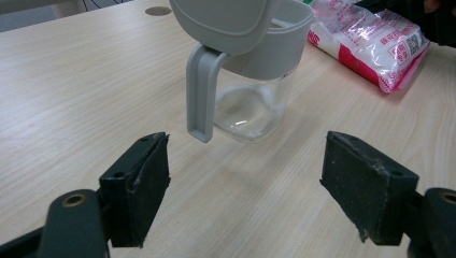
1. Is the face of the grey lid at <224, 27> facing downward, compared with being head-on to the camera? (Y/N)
Y
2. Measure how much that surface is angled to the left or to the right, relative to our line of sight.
Left by 38°
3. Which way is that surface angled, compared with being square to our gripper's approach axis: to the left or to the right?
Left
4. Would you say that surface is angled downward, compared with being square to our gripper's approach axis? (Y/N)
Y
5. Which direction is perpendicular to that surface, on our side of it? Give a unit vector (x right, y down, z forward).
x=-0.56, y=0.61, z=-0.55
